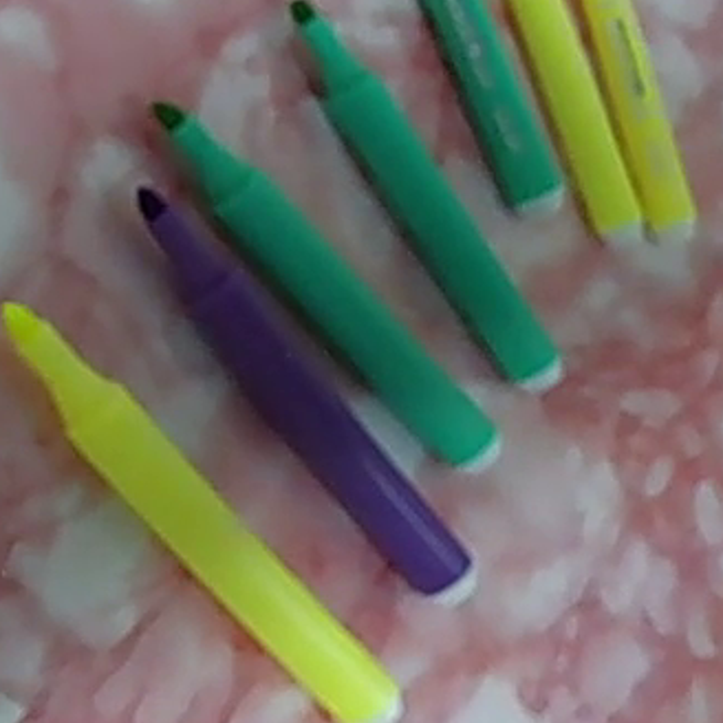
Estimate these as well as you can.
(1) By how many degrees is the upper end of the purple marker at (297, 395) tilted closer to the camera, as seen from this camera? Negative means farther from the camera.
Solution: 18
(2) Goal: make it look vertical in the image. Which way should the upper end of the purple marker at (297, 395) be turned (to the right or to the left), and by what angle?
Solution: turn it 38 degrees right
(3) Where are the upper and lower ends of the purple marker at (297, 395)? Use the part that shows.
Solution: (142, 186) and (459, 600)
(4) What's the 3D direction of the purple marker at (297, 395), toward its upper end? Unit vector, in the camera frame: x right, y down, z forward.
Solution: x=-0.57, y=-0.76, z=-0.30
